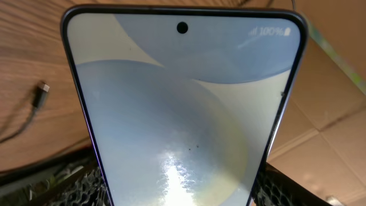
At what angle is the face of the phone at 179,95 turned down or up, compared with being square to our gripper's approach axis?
2 degrees down
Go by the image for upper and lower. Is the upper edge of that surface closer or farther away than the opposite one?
closer
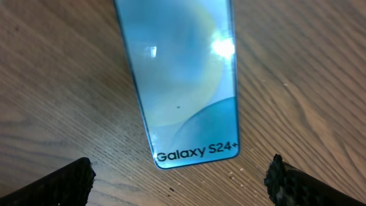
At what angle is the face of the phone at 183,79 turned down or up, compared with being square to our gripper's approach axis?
7 degrees up
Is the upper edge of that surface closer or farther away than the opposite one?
closer
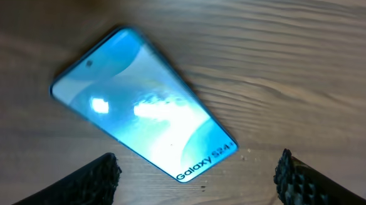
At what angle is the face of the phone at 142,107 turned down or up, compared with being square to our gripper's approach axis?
4 degrees down
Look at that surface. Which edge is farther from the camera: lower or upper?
the lower edge
